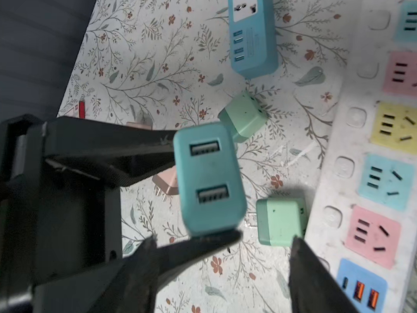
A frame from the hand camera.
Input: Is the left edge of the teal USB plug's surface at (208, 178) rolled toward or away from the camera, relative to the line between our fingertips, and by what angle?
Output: 3 degrees toward the camera
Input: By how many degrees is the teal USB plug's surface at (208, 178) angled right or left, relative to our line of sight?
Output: 0 degrees
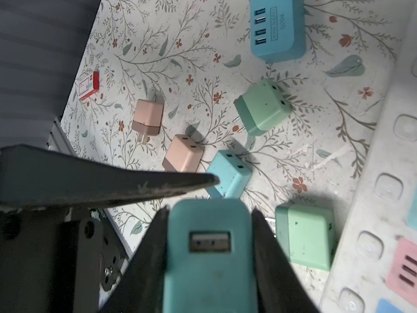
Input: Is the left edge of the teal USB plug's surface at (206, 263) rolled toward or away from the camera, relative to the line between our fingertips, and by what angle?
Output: 0 degrees
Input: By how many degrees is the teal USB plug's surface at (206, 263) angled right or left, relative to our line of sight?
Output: 0 degrees
